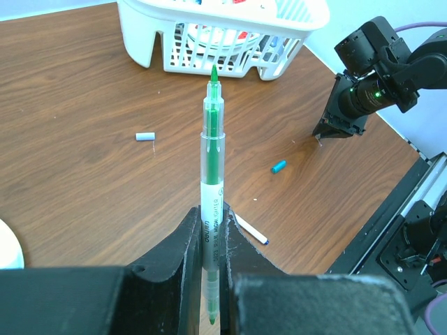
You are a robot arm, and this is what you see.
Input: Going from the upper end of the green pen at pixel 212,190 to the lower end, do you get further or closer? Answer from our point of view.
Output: Further
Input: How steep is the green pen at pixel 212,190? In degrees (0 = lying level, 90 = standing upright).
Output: 49°
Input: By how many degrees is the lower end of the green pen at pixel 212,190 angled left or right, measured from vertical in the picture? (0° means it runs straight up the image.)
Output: Left by 1°
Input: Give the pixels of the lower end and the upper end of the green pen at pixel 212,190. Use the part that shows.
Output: 211,324 and 214,65
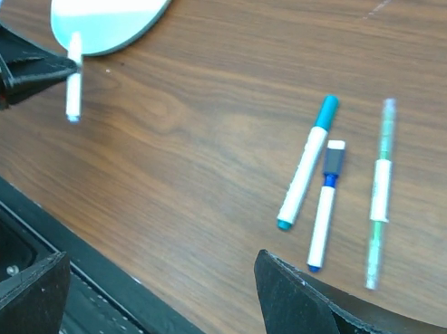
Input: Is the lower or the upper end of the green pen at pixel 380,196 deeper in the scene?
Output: The upper end
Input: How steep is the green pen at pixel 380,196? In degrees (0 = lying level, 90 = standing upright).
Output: 1°
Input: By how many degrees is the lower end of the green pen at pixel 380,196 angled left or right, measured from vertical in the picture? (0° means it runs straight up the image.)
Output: Left by 6°
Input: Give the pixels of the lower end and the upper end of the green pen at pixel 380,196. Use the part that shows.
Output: 370,289 and 390,98
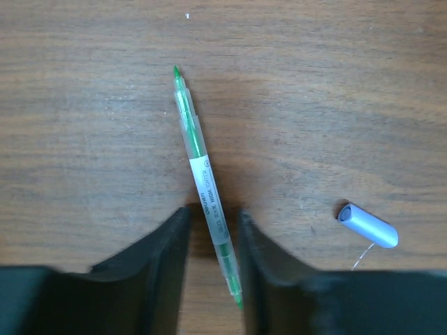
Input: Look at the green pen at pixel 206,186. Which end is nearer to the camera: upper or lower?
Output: The upper end
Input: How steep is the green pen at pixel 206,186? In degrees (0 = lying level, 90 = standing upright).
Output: 1°
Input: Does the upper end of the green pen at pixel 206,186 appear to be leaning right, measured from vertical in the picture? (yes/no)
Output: No
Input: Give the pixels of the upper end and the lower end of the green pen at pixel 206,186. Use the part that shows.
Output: 173,66 and 240,309
